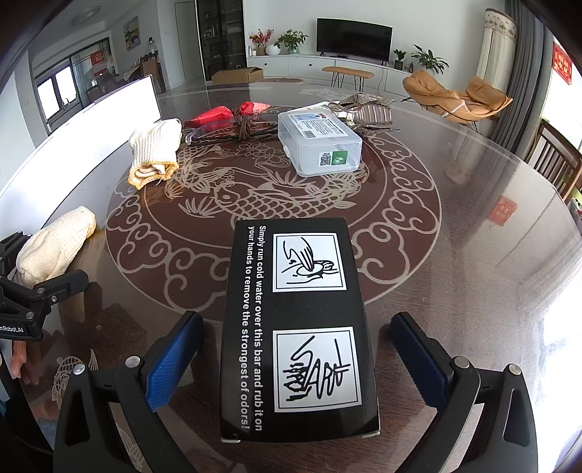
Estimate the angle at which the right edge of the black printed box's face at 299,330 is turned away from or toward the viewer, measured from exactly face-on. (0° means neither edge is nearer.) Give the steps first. Normal (right, down, forward): (0.00, -0.65, -0.76)
Result: 2 deg away
